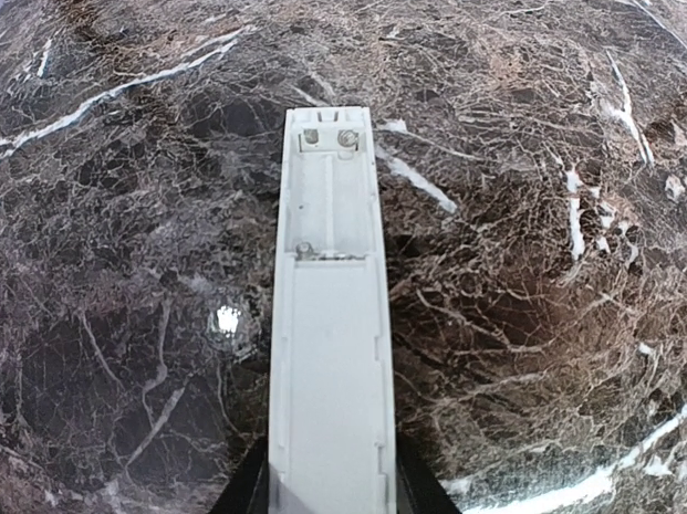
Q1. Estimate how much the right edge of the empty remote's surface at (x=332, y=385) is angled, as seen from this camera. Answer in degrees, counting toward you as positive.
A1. 0

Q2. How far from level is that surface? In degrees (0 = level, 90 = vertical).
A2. 14°

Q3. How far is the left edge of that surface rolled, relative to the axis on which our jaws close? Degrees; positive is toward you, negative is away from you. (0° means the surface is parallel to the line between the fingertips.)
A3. 0

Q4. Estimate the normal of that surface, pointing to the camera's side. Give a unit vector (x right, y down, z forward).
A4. x=0.02, y=-0.46, z=-0.89

